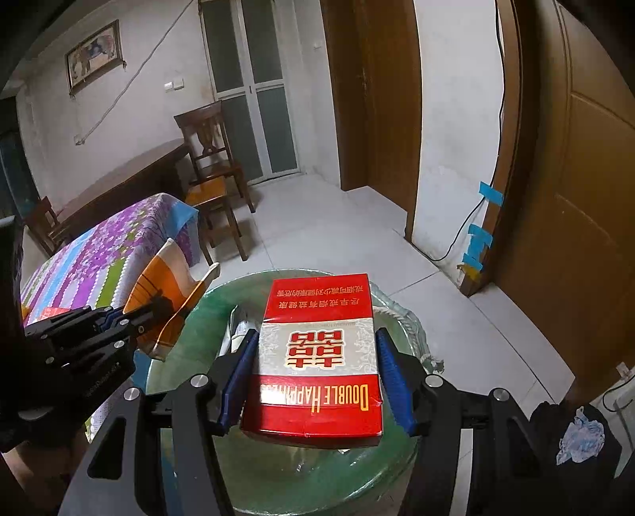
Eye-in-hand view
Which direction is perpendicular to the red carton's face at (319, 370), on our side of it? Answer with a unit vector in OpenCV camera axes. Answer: x=-0.12, y=-0.77, z=-0.62
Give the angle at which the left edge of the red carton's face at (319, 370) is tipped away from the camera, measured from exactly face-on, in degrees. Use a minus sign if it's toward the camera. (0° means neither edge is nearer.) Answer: 7
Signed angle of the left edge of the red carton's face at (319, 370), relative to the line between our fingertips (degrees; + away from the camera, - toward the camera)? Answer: 7
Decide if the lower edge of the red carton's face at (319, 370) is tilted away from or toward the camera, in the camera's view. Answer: Toward the camera
